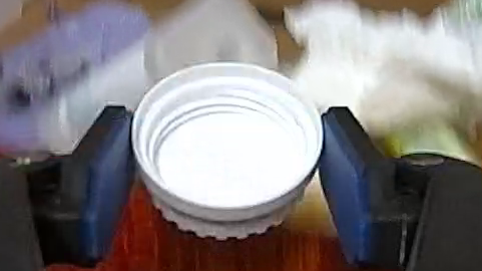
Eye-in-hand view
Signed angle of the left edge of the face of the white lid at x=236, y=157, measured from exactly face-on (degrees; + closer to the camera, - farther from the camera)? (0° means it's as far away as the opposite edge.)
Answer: -3
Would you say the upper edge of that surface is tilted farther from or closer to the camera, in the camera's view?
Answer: Farther.
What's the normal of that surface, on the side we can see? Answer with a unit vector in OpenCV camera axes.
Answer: (-0.04, -0.57, -0.82)
